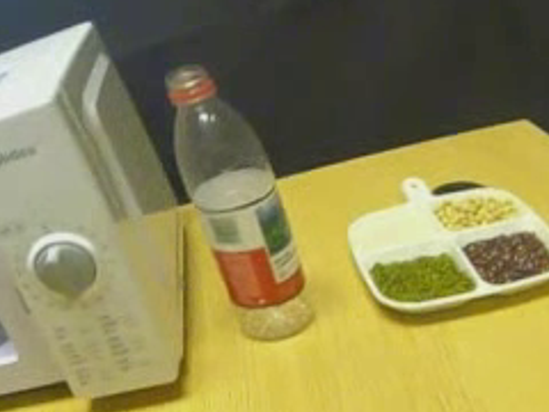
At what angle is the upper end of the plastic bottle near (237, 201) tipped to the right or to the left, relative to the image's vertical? Left by 19°
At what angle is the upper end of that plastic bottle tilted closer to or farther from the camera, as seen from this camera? Closer by 15°
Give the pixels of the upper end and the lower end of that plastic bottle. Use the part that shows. (184, 67) and (280, 338)
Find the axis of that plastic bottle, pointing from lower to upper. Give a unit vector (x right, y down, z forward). (-0.25, -0.93, -0.26)
